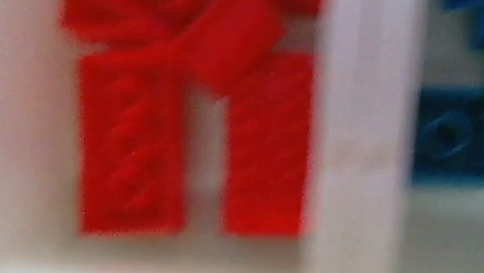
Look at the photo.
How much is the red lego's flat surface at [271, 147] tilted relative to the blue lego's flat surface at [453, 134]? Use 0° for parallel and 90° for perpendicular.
3 degrees
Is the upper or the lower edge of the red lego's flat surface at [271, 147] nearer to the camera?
lower
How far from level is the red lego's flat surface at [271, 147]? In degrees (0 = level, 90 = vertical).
2 degrees
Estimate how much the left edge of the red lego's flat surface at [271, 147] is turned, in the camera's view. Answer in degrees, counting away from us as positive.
9
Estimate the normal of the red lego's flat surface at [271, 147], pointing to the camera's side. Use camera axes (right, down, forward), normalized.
x=-0.20, y=-0.25, z=-0.95
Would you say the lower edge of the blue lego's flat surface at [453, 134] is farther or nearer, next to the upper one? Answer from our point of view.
nearer
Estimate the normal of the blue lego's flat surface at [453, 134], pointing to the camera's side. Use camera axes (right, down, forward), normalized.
x=-0.16, y=-0.20, z=-0.97
